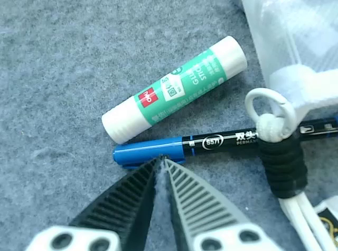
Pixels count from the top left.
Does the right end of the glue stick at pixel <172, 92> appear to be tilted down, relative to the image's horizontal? No
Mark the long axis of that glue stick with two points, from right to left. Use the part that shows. <241, 48> and <108, 134>
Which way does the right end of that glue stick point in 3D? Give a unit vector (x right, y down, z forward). (0.84, -0.53, -0.12)
